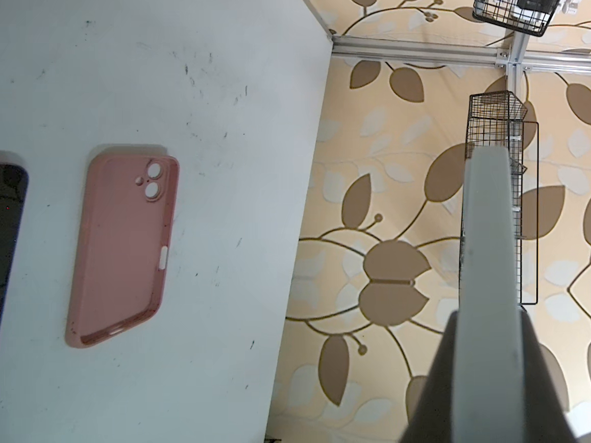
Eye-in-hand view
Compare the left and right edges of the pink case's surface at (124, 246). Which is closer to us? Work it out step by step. Normal (right, down, forward): x=0.89, y=0.09, z=-0.44
Result: Left
